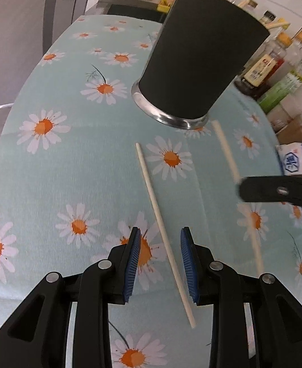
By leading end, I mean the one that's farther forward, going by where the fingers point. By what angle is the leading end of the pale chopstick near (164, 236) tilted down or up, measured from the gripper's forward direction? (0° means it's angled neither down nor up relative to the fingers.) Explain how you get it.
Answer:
Ends: upper (137, 142); lower (194, 328)
Axis, lower to upper (right, down, forward): [-0.27, -0.91, 0.32]
Fingers: [0.05, -0.23, 0.97]
Result: Up by 58°
